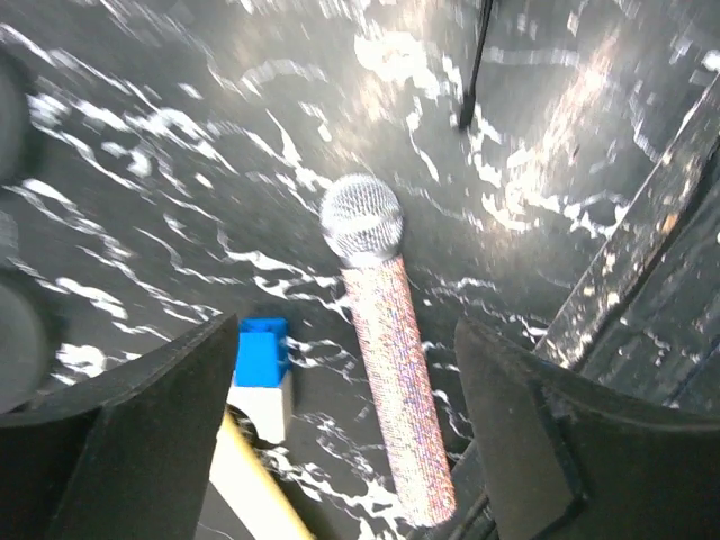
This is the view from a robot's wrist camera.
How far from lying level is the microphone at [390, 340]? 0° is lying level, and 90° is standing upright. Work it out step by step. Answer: Ends: upper [353, 174]; lower [432, 526]
Axis, lower to upper (right, down, forward): x=-0.22, y=-0.95, z=-0.24
Up: x=-0.09, y=0.18, z=-0.98
Result: 5 degrees
